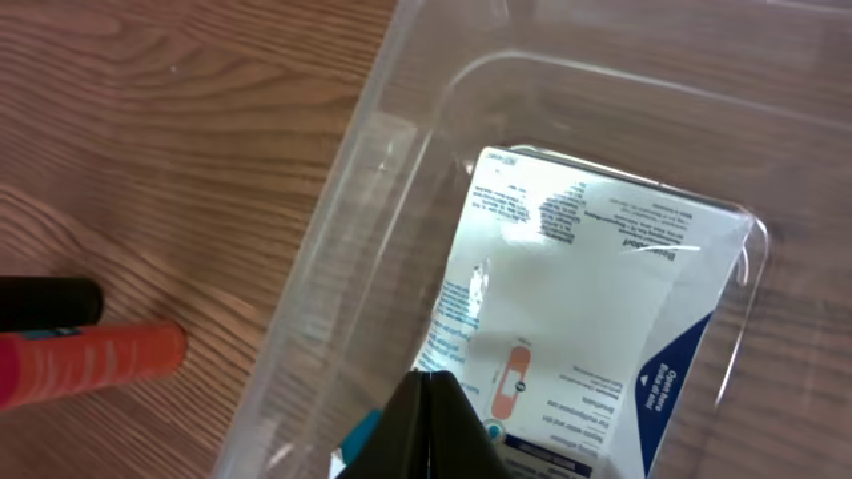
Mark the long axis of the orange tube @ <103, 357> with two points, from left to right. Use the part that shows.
<0, 372> and <185, 346>
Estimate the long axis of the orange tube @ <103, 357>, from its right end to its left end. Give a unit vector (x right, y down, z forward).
(-0.27, -0.12, -0.95)
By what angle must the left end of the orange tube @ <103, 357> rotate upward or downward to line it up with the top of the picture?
turn it up by 8 degrees
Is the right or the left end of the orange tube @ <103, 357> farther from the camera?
right
